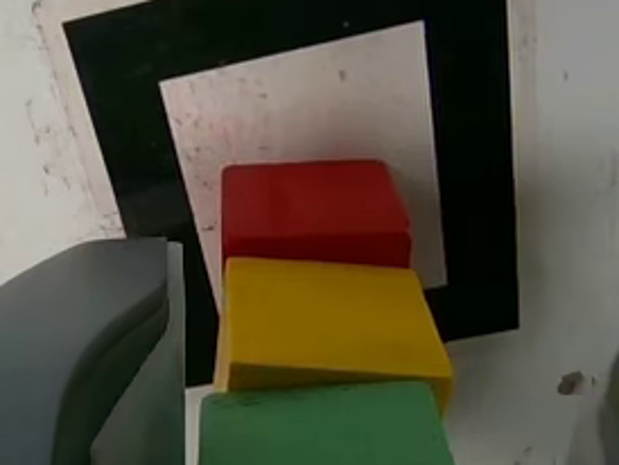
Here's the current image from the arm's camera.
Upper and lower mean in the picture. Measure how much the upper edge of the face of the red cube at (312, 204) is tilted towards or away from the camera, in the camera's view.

away by 64°

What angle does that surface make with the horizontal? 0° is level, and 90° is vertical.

89°

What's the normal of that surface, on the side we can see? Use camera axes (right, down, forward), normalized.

x=0.00, y=-0.89, z=-0.46

